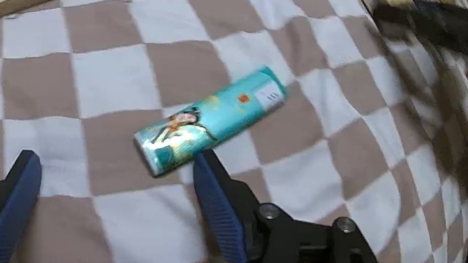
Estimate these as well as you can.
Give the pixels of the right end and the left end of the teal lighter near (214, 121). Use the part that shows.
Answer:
(281, 80) and (143, 159)
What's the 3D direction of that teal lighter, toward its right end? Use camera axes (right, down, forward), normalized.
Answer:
(0.77, -0.46, 0.45)
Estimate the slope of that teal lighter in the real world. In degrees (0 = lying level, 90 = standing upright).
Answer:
0°
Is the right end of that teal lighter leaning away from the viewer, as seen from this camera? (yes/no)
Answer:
yes
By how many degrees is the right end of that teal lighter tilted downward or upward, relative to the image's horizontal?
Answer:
30° upward
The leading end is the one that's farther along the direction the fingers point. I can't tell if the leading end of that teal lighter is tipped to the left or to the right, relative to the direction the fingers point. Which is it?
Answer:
to the right
